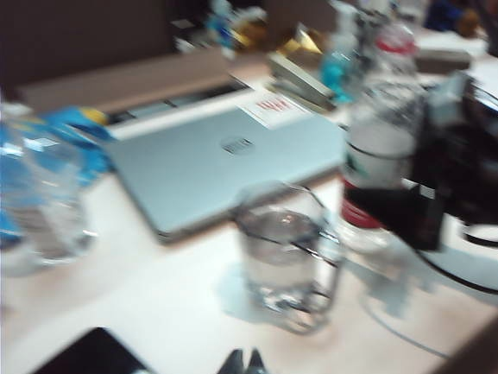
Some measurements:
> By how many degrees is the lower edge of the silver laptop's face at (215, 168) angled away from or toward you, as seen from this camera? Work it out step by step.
Normal (right, down, forward): [-0.04, -0.79, -0.61]
Result: Toward me by 55 deg.
